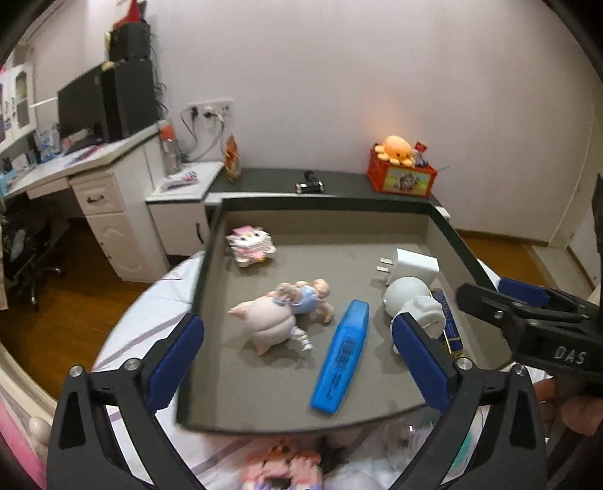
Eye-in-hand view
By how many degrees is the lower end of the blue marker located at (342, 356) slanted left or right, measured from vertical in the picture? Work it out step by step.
Ends: lower (321, 410); upper (360, 300)
Result: 19° left.

